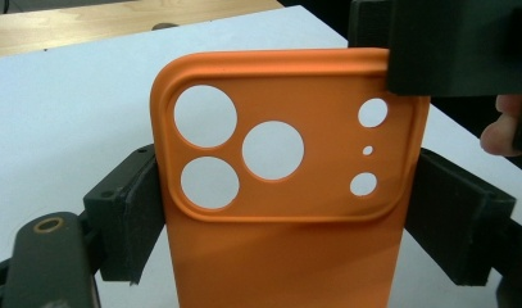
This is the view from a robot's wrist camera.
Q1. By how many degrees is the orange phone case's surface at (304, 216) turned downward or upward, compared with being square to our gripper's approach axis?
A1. 5° down

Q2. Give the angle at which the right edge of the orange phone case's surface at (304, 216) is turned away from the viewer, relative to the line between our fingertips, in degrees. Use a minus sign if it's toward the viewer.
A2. -1

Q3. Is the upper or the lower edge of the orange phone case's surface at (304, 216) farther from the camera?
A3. lower

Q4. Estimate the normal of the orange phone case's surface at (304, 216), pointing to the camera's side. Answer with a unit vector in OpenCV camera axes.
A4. x=0.02, y=0.38, z=-0.93

